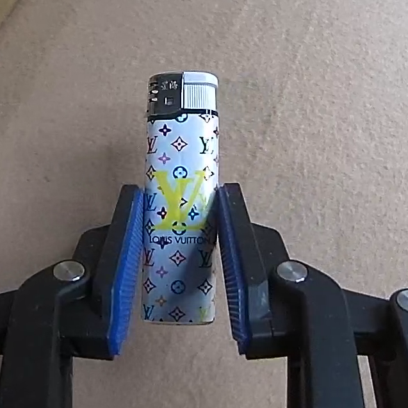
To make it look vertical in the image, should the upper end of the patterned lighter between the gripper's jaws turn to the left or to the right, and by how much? turn it left by 3°
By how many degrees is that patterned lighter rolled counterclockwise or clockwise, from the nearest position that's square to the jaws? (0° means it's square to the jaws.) CW by 4°
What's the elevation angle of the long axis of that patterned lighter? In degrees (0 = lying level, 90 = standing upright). 7°
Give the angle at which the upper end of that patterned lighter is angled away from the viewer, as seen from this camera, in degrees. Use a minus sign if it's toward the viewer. 0
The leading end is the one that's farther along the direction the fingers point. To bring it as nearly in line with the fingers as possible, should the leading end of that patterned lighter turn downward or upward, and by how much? turn it down by 60°
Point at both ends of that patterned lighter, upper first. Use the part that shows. (x=188, y=71) and (x=173, y=323)
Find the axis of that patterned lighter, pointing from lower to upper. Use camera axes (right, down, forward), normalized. [0.05, -1.00, -0.01]
